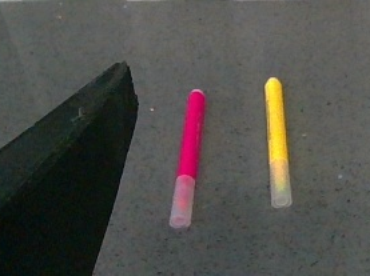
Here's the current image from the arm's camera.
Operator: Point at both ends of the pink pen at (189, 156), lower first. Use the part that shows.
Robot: (179, 228) and (198, 89)
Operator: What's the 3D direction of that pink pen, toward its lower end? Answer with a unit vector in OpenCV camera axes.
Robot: x=-0.09, y=0.75, z=-0.65
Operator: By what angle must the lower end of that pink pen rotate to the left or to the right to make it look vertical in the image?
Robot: Turn it 8 degrees right.
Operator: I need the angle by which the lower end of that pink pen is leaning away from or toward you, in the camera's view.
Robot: 39 degrees toward.
